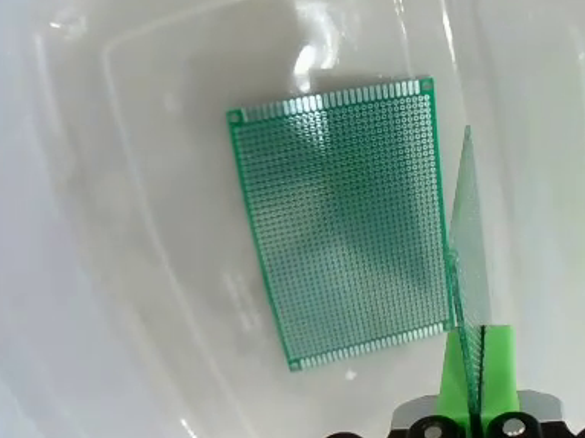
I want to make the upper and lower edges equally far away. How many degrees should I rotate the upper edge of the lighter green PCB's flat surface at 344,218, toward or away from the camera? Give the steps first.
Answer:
Normal (right, down, forward): x=0.08, y=0.37, z=-0.93
Result: Turn it 22 degrees away from the camera.
